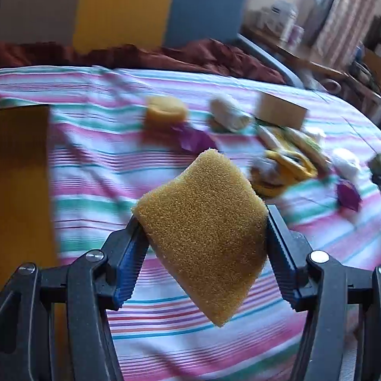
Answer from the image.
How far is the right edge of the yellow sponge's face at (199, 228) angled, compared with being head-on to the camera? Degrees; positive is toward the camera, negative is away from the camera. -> -5
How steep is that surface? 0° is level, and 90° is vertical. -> 28 degrees
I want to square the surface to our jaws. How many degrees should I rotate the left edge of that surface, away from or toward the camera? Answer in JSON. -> {"turn": "away", "degrees": 6}
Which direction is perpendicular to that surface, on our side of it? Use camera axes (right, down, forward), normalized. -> x=0.05, y=-0.26, z=-0.96
